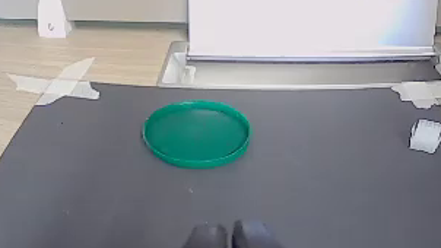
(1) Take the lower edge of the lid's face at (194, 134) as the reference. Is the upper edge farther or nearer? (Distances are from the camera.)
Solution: farther
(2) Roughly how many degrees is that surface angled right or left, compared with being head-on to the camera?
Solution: 4° left
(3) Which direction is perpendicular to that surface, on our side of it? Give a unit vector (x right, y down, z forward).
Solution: x=-0.01, y=-0.80, z=-0.60
